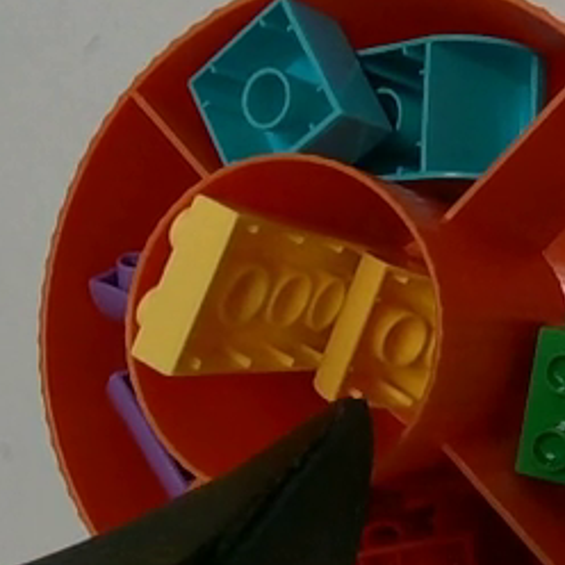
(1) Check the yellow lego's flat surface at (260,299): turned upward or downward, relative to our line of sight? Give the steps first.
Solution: Normal (right, down, forward): [0.50, 0.42, -0.75]
Result: downward
